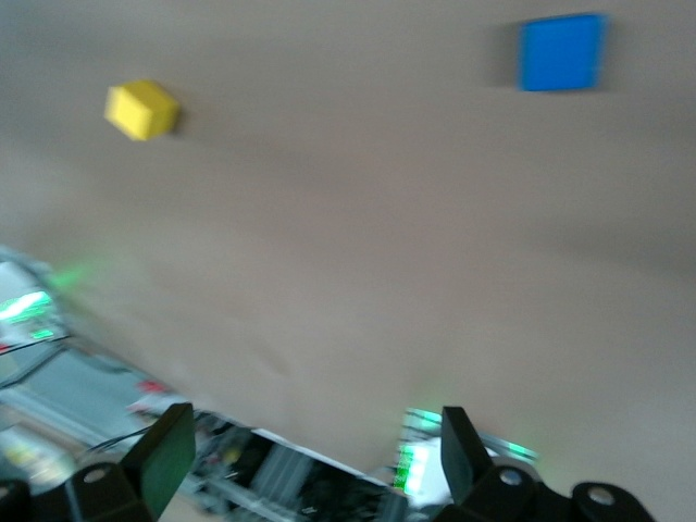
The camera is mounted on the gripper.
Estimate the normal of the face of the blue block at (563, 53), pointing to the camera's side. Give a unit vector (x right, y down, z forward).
x=-0.44, y=0.51, z=-0.74

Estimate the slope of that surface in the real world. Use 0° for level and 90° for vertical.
2 deg

